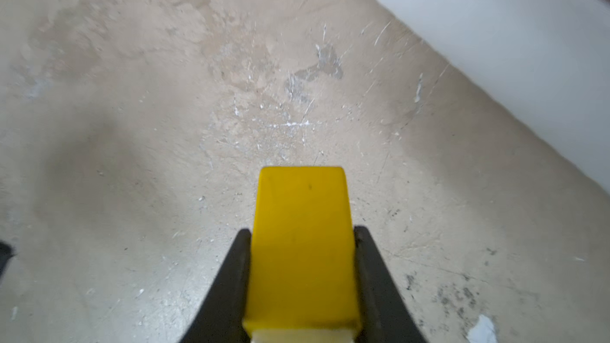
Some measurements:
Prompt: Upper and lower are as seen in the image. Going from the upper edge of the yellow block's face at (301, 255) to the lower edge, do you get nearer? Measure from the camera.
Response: yes

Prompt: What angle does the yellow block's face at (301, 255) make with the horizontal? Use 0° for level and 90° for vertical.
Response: 32 degrees

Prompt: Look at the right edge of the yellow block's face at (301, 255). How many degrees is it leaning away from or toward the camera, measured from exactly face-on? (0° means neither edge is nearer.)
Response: 1 degree away from the camera

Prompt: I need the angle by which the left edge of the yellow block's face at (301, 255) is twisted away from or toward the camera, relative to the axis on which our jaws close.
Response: 0 degrees

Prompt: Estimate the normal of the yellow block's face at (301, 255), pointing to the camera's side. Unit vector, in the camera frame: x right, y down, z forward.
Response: [0.02, -0.52, -0.86]

